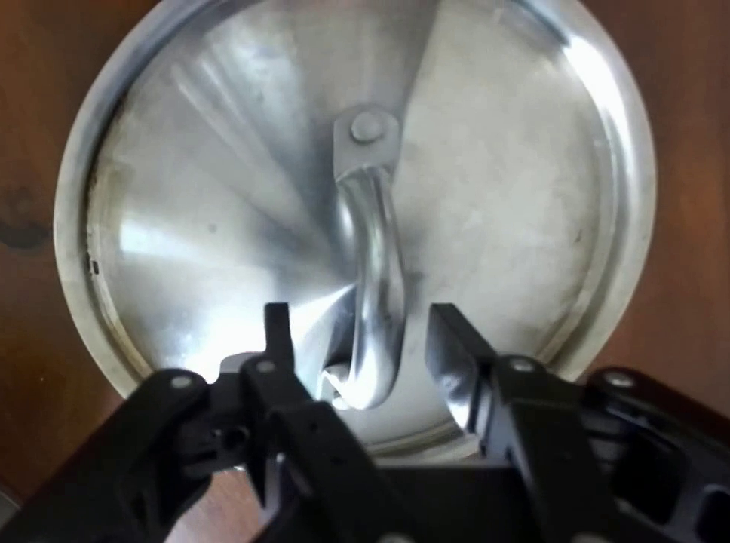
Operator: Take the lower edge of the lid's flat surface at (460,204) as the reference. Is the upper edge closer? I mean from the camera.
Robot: Yep
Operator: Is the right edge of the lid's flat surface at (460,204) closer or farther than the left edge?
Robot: Farther
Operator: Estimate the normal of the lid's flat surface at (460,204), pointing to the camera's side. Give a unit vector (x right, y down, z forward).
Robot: x=0.15, y=0.42, z=-0.89
